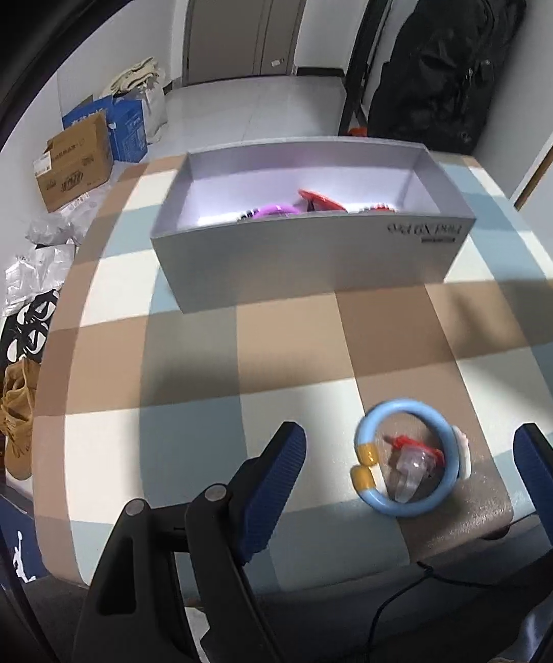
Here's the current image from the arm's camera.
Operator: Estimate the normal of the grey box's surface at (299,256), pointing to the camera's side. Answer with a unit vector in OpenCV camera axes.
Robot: [0.10, 0.83, -0.55]
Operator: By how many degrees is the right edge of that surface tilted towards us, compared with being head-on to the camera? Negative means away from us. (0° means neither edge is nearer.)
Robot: -9
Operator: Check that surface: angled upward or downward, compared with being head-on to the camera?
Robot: Downward.
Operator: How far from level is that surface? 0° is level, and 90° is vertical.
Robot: 89 deg.
